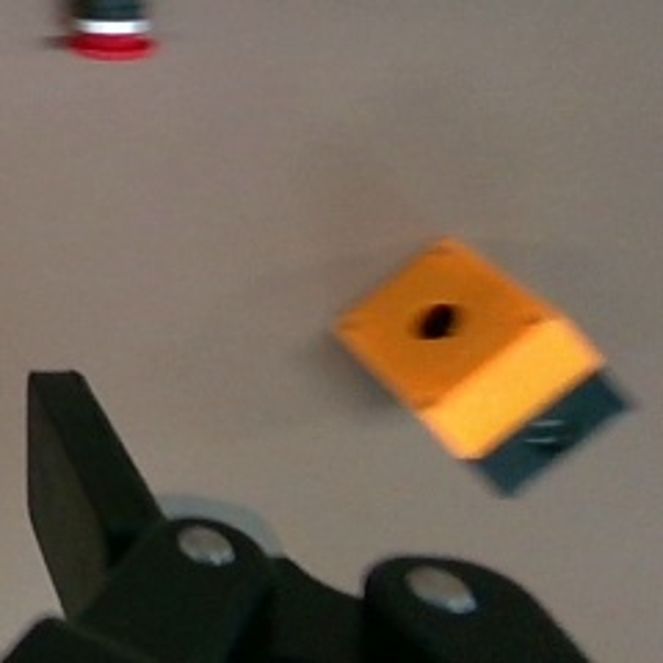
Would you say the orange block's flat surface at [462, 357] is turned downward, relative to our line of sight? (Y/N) N
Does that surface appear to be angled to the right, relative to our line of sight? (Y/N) N
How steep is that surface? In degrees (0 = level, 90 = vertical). 89°
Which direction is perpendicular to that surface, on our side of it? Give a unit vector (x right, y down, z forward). x=-0.49, y=-0.56, z=-0.67
